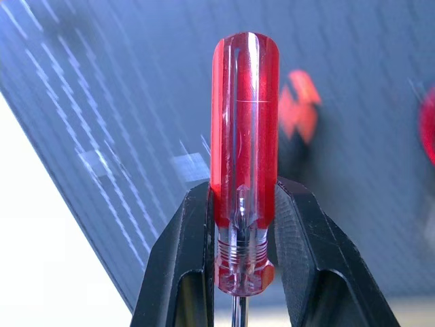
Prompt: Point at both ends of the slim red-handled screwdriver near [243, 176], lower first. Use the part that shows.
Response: [242, 326] and [244, 32]

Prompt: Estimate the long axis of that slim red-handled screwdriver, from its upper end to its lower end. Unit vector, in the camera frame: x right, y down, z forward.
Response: (0.00, 1.00, 0.09)

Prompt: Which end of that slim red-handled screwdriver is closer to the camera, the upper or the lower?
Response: The upper end

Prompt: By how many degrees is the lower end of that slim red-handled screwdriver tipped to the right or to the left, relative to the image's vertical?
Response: 1° to the left

